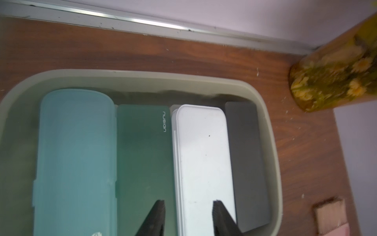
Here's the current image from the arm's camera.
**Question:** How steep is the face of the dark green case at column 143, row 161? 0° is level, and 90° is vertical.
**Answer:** 2°

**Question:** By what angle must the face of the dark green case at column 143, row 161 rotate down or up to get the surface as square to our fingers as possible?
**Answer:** turn it 36° down

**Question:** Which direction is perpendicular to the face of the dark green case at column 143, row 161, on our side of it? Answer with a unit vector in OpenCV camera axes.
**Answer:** [0.31, -0.20, -0.93]

